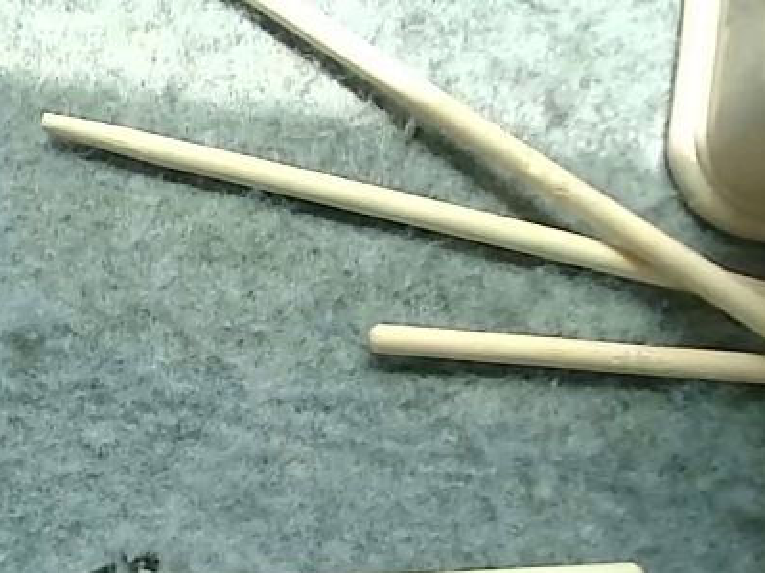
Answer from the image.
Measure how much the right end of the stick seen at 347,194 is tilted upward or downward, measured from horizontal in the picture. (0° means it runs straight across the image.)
14 deg down

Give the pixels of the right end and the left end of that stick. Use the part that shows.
682,275 and 42,120

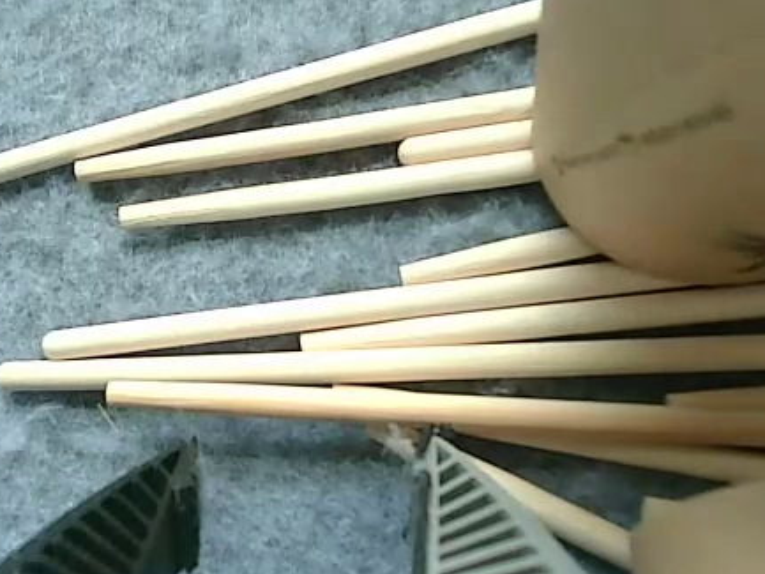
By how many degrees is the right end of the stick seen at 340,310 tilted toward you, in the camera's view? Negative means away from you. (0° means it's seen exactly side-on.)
5

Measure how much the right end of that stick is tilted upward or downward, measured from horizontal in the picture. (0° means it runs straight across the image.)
7 deg up

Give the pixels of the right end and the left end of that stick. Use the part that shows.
675,267 and 43,348

